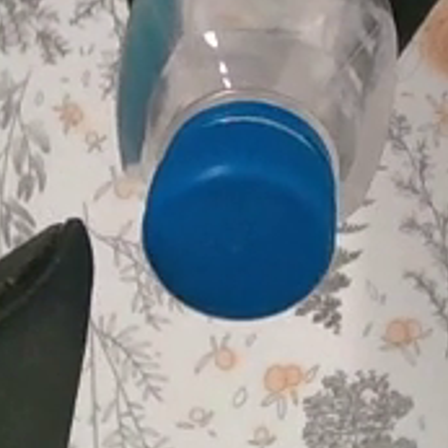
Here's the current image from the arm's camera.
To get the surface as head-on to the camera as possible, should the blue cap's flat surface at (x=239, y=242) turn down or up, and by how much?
Turn it up by 28 degrees
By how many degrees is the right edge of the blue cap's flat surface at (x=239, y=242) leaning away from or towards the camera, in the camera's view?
Towards by 3 degrees
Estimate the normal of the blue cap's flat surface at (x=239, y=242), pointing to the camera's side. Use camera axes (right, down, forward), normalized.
(-0.06, 0.45, -0.89)
